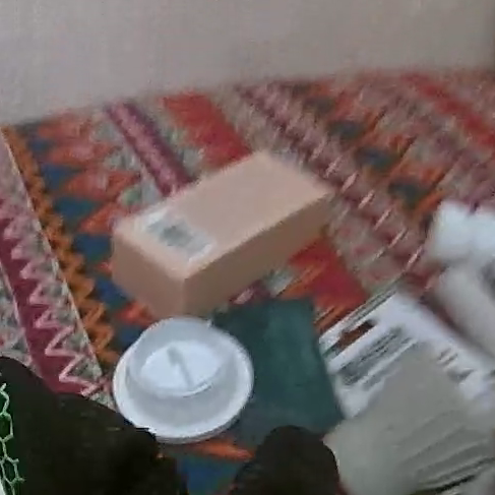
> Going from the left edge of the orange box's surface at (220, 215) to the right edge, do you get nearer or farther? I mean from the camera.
Farther.
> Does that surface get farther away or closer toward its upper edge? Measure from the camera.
Farther away.
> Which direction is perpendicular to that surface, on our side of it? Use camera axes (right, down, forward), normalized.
x=0.16, y=-0.74, z=-0.65
